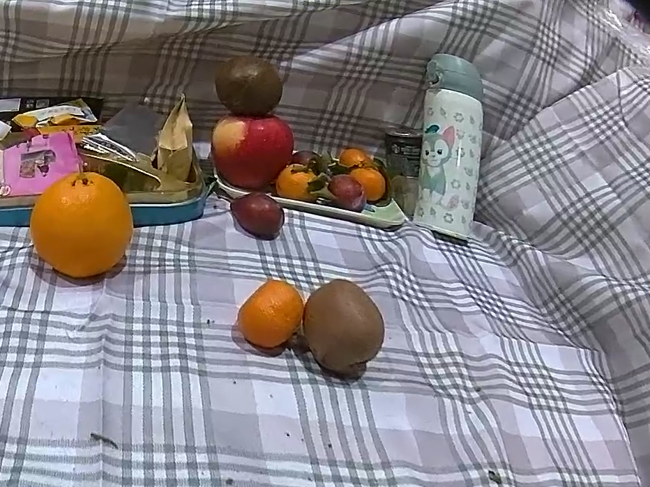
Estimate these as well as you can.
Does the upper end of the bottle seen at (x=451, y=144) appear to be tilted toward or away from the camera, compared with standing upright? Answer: away from the camera
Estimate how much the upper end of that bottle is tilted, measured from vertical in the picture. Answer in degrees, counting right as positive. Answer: 4
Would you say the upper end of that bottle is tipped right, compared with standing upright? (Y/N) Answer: N
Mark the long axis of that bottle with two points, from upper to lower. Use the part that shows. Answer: (x=453, y=55) and (x=441, y=234)
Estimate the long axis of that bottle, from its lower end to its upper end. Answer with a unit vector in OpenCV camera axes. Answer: [0.16, -0.98, -0.08]
